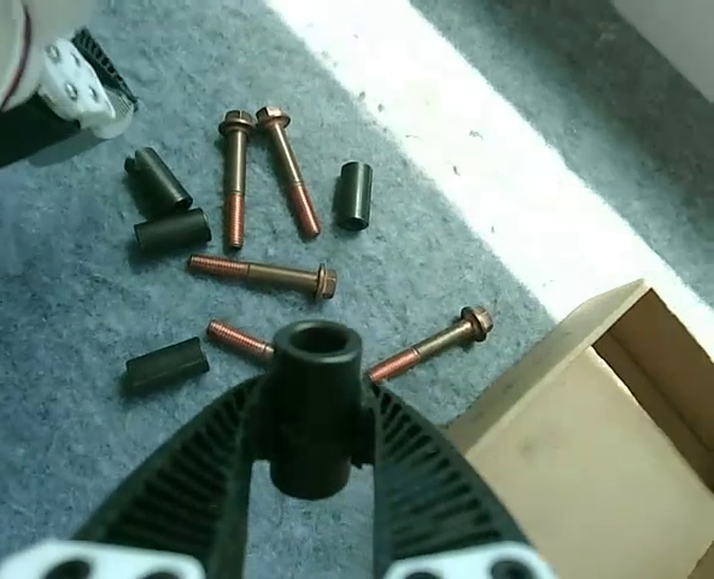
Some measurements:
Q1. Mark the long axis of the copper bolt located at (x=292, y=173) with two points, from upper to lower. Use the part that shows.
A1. (x=269, y=105) and (x=313, y=237)

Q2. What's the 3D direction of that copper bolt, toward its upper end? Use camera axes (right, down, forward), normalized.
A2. [-0.32, -0.94, 0.09]

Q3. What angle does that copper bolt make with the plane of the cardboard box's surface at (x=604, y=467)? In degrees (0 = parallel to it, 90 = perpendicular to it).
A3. 5°

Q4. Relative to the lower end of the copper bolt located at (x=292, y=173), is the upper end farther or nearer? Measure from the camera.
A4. farther

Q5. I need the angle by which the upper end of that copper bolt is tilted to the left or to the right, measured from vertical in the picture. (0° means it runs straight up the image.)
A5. left by 19°

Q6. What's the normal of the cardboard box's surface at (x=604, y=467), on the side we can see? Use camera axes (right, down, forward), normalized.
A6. [0.26, -0.27, -0.93]

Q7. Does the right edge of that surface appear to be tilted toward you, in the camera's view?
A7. no

